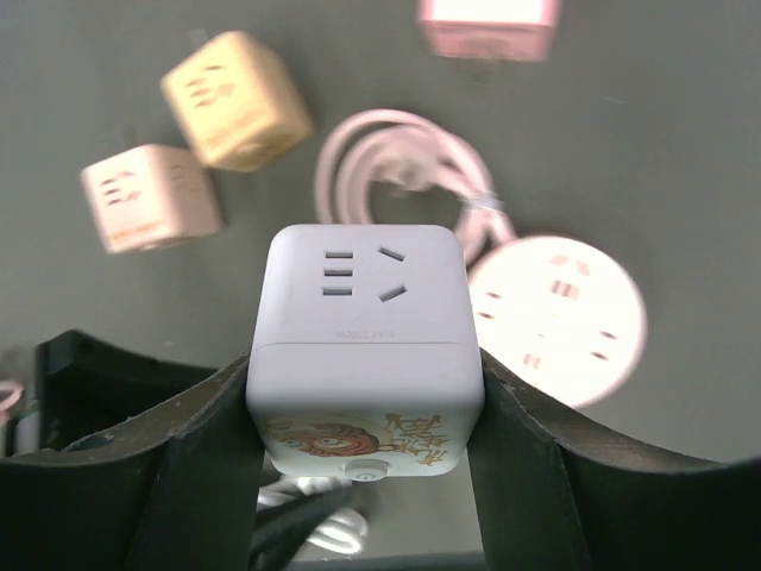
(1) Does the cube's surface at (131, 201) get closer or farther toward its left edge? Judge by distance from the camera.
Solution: farther
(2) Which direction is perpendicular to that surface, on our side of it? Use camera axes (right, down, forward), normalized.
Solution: (-0.21, 0.15, -0.97)
